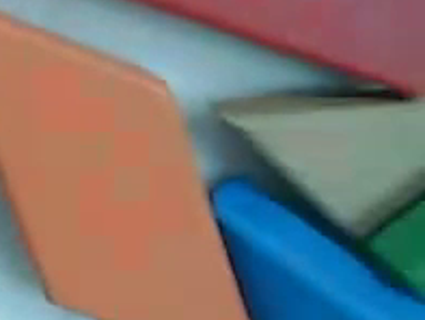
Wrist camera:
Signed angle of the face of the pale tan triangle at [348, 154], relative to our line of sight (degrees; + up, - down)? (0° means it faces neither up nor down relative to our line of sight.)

-21

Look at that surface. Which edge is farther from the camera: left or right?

right

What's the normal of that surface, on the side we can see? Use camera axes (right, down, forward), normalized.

(0.34, 0.32, -0.88)

